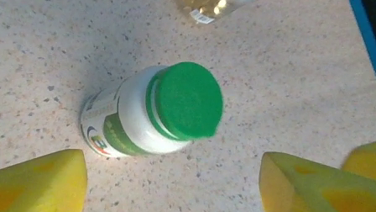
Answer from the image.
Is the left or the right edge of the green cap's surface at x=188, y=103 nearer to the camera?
left
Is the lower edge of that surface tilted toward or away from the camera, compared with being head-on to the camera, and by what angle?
toward by 12 degrees
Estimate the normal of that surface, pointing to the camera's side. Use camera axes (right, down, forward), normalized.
[0.57, -0.16, -0.80]
